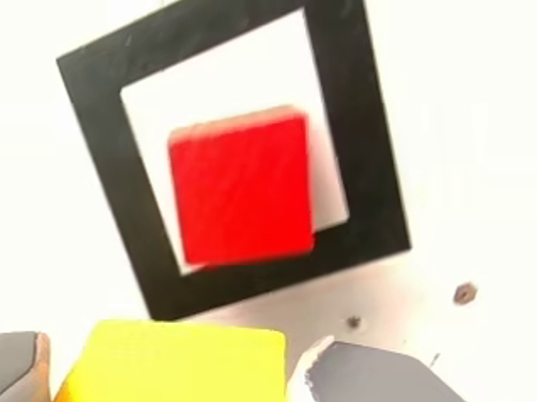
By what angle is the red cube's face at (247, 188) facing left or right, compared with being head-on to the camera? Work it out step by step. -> Normal (right, down, forward): (0.09, 0.32, -0.94)
Result: Right by 4°.
